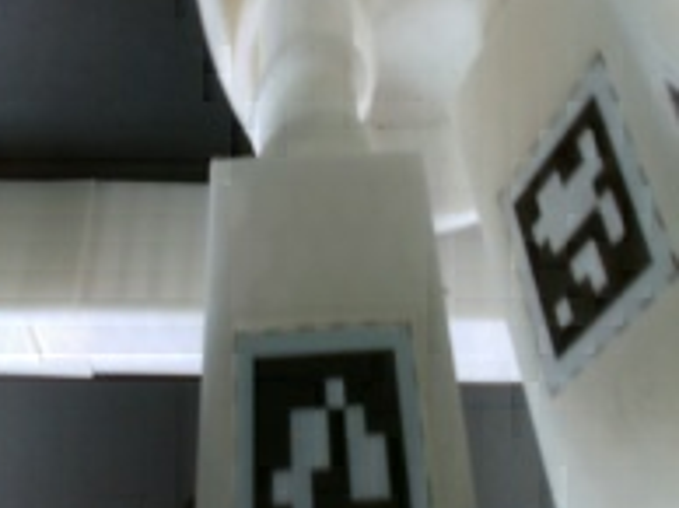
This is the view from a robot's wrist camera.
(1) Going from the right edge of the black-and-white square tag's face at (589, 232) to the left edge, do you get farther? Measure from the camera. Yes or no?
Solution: yes
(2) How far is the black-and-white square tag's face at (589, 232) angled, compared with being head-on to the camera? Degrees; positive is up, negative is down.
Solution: 9
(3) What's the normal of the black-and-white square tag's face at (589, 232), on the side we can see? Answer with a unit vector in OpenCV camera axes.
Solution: (-0.79, -0.12, -0.60)
